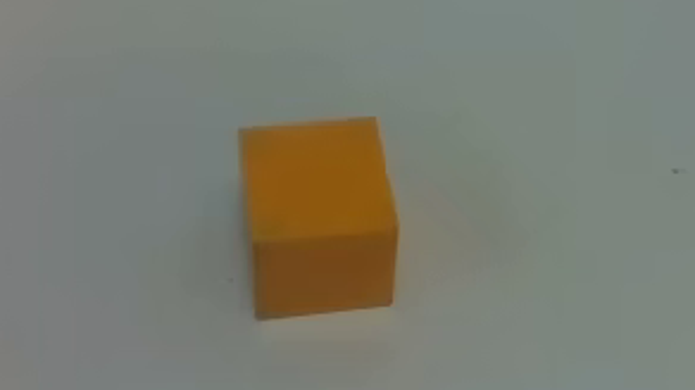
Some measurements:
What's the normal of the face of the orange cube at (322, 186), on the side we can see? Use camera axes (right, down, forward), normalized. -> (-0.01, -0.56, -0.83)
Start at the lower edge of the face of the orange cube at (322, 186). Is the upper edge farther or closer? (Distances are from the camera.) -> farther
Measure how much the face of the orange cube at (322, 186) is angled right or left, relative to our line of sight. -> 2 degrees left
